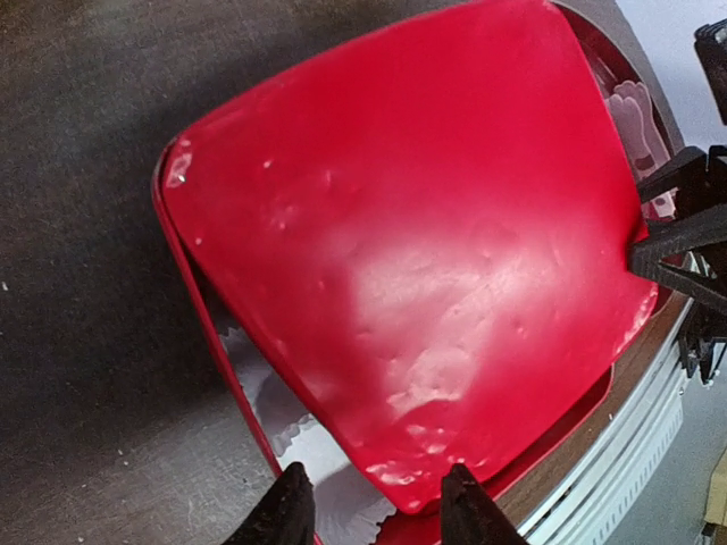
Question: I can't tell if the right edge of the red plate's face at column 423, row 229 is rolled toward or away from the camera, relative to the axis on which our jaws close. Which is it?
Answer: Away

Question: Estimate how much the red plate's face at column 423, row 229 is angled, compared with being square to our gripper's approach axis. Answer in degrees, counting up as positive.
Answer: 15

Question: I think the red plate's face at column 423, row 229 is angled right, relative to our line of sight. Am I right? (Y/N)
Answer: Y

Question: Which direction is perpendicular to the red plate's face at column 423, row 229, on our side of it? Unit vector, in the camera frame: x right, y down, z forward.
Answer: x=0.27, y=0.13, z=-0.95

